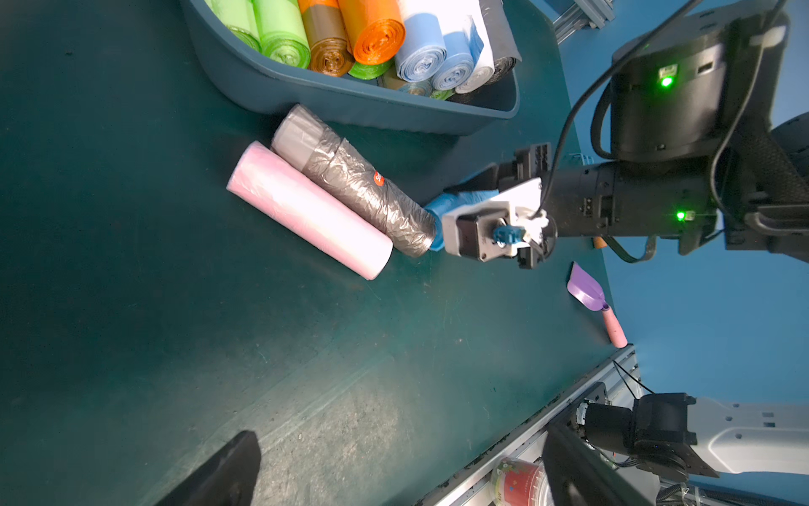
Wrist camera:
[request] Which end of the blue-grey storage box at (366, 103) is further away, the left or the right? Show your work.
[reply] Ends: right (511, 130); left (192, 73)
Axis, left to right (right, down, forward): [0.75, -0.16, 0.64]
Result: right
